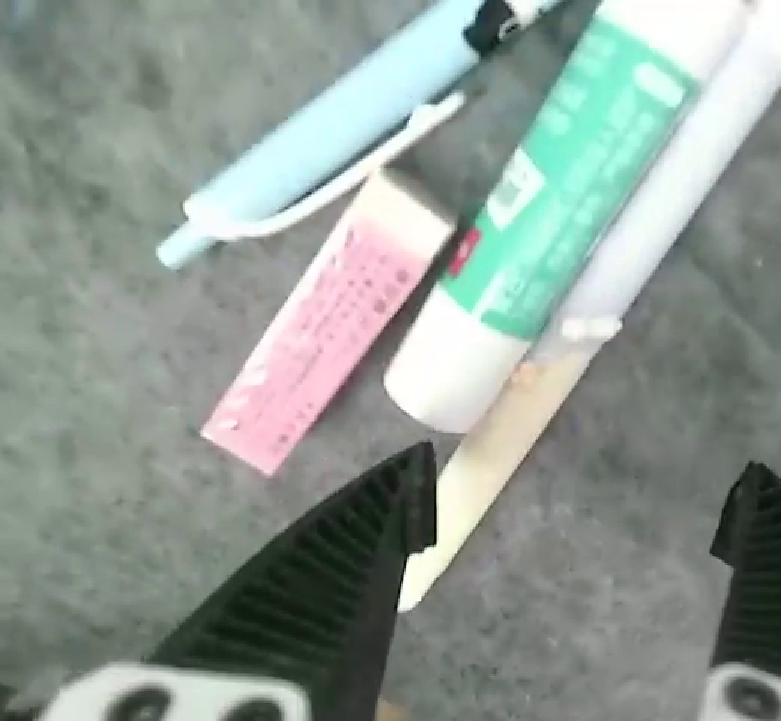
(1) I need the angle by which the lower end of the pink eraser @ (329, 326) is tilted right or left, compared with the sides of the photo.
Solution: 33 degrees left.
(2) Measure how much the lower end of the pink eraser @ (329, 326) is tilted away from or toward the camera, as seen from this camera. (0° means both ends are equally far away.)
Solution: 22 degrees away.
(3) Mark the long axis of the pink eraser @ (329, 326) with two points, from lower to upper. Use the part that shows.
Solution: (240, 460) and (413, 197)
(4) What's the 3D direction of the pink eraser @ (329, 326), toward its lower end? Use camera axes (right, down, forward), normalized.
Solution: (-0.53, 0.77, 0.36)
